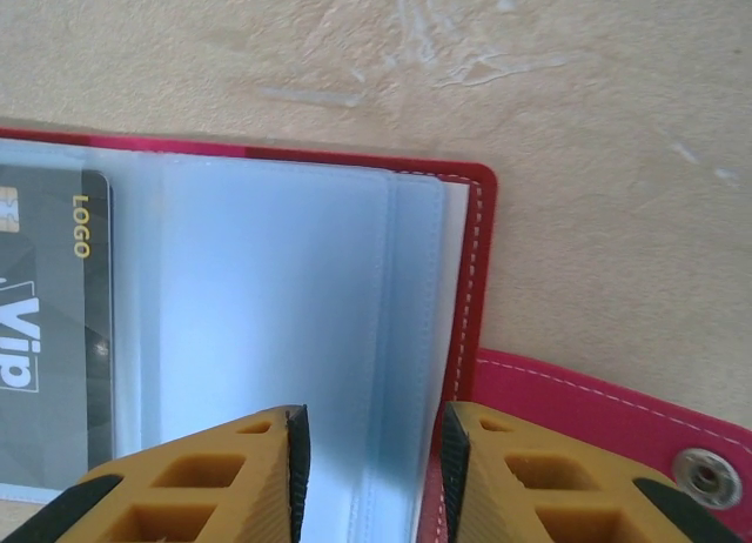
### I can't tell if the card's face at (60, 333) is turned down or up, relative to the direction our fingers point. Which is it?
up

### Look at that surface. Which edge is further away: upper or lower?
lower

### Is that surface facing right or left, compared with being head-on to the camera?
left

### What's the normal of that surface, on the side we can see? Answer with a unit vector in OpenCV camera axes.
x=-0.08, y=0.18, z=-0.98

